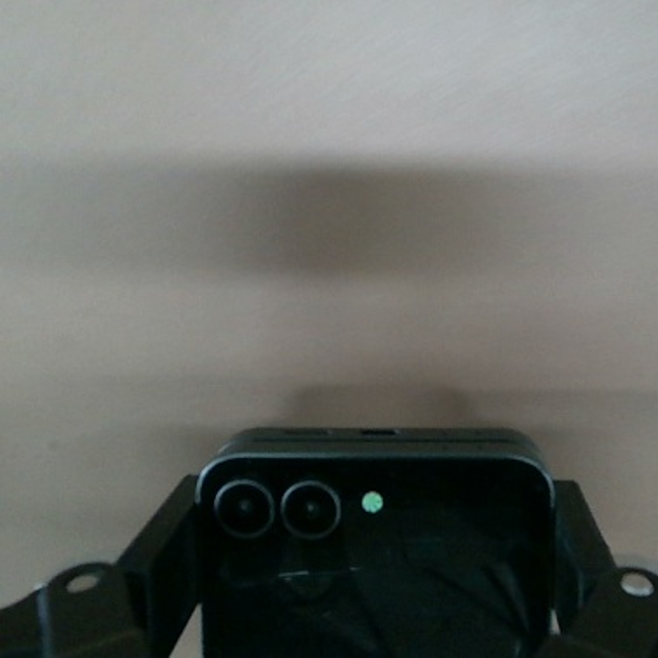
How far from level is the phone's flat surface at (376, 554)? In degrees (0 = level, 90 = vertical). 6°
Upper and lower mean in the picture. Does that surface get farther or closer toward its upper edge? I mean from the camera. closer
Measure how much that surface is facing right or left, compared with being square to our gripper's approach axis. right by 2°
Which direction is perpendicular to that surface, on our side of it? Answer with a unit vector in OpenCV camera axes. (-0.10, 0.20, -0.97)
